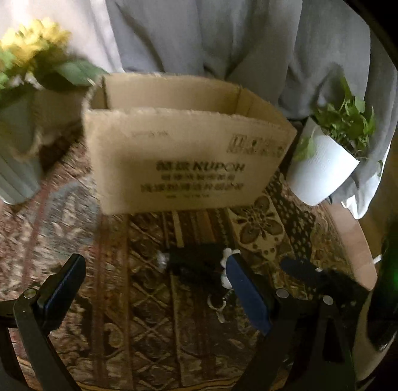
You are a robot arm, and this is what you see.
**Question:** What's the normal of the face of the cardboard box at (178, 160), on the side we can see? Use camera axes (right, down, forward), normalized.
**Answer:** (0.24, 0.78, -0.57)

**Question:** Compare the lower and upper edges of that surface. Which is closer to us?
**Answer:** the upper edge

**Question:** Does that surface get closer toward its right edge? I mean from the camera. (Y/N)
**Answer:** N

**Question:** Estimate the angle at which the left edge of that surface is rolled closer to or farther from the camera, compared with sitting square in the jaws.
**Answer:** 6° closer to the camera

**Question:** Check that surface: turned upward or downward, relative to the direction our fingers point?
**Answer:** downward

